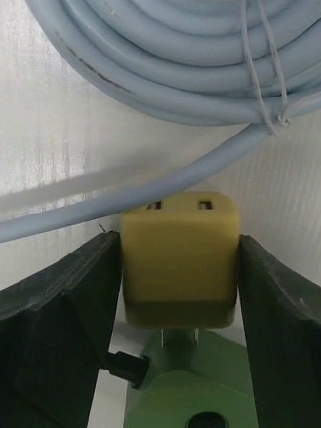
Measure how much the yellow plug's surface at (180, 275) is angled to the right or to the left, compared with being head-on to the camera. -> 0 degrees
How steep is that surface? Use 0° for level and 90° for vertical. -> 3 degrees
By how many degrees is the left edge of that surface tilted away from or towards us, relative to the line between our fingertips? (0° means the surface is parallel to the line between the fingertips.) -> 1 degree towards
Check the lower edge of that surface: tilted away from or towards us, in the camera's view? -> away
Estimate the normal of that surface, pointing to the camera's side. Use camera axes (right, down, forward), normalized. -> x=-0.06, y=0.33, z=-0.94
